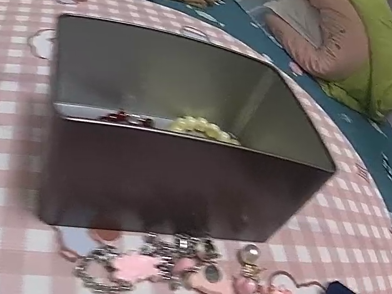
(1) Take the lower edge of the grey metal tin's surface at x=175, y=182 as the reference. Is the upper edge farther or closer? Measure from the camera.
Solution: Closer.
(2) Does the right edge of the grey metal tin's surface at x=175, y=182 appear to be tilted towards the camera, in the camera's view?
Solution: No.
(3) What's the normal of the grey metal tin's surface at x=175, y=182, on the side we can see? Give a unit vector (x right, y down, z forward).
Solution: (0.22, 0.71, -0.67)
